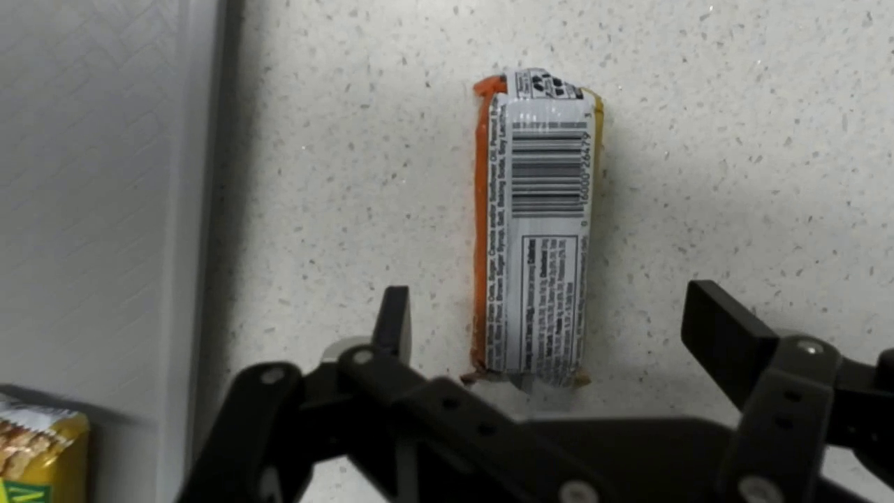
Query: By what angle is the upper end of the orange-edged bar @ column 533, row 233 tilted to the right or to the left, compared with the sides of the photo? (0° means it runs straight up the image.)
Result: Right by 3 deg.
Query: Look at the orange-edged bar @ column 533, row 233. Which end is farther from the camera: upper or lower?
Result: Lower.
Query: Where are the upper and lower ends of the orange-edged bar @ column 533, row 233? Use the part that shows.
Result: column 542, row 68 and column 524, row 394
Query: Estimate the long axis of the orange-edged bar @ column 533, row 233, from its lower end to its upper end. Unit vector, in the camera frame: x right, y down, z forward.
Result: (0.02, -0.98, -0.20)
